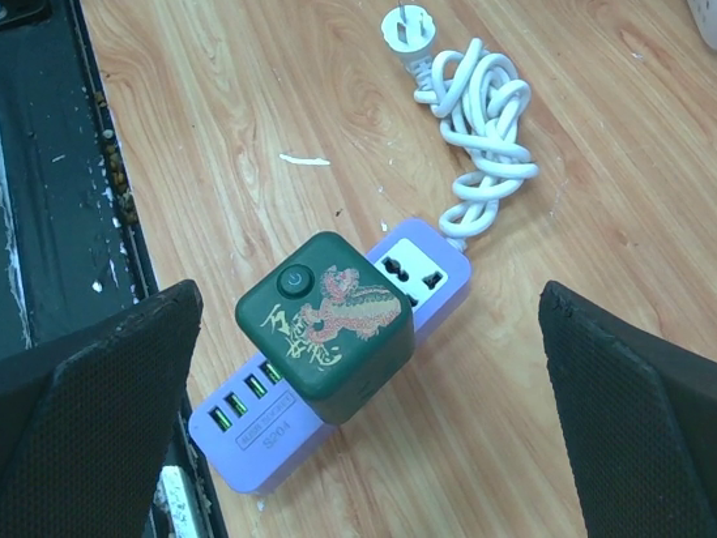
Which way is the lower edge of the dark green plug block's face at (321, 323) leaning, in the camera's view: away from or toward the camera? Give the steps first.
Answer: Normal (right, down, forward): [-0.11, -0.42, -0.90]
Result: toward the camera
